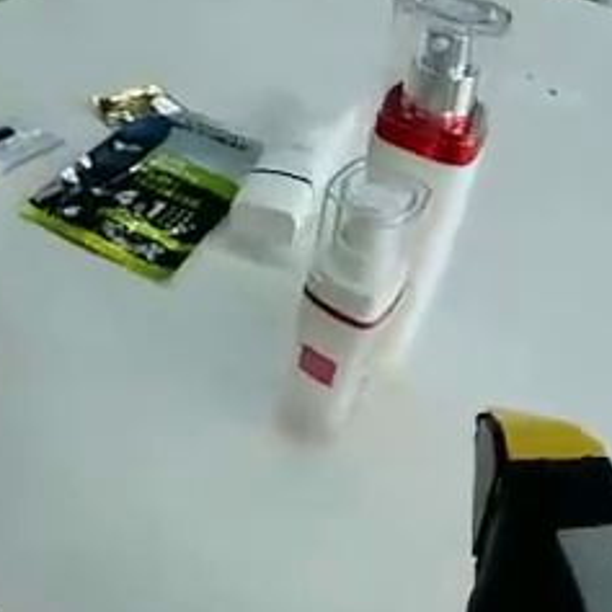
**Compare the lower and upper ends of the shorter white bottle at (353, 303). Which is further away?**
the lower end

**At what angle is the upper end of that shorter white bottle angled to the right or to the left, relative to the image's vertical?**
15 degrees to the right

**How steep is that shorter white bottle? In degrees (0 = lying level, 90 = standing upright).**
83 degrees

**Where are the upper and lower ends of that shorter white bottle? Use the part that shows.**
(384, 165) and (312, 439)

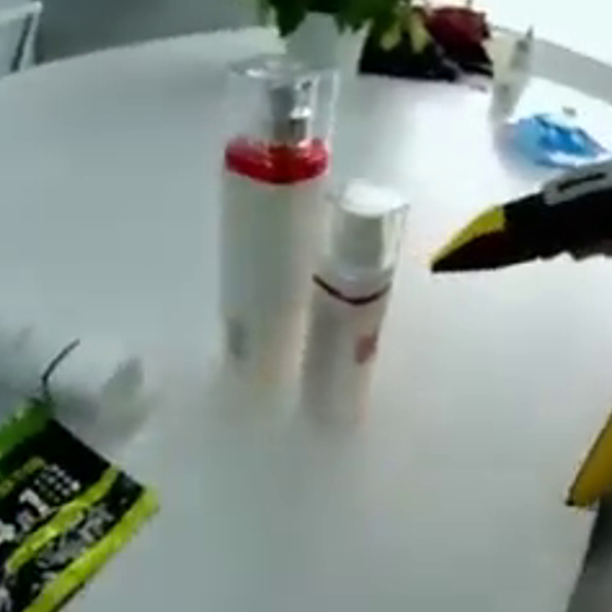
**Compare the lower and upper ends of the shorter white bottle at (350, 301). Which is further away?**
the lower end

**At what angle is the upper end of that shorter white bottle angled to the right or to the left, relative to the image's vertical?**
12 degrees to the right

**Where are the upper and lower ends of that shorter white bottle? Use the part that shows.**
(374, 183) and (325, 420)

